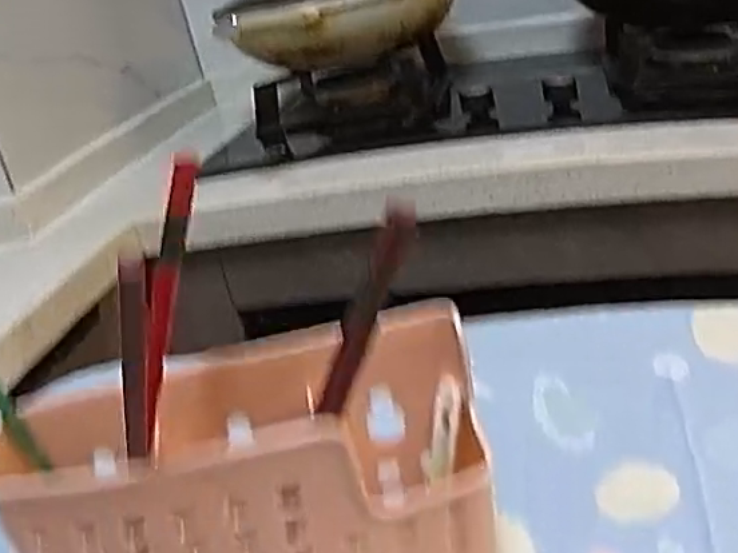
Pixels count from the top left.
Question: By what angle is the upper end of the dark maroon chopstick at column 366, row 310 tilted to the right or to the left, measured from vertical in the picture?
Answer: 21 degrees right.

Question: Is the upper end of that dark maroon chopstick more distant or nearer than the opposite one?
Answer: Nearer.

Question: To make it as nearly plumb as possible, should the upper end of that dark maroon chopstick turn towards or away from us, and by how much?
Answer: Turn it 2 degrees away from us.

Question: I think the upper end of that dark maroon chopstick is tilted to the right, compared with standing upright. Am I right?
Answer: Yes.

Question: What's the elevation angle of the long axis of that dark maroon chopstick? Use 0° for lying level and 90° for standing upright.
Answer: 60 degrees.

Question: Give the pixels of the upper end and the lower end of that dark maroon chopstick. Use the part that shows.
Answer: column 406, row 205 and column 325, row 416

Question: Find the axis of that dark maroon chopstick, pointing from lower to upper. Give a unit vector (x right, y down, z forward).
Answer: x=0.33, y=-0.87, z=-0.36

